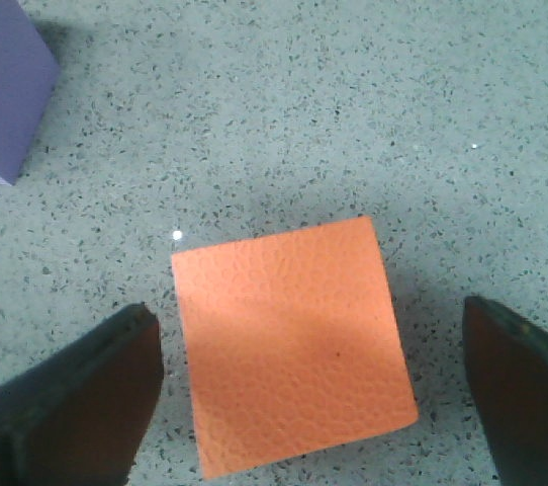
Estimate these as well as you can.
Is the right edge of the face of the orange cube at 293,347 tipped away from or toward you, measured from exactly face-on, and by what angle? Away from me by 2°.
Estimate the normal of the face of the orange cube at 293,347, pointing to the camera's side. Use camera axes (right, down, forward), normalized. (-0.01, -0.27, -0.96)
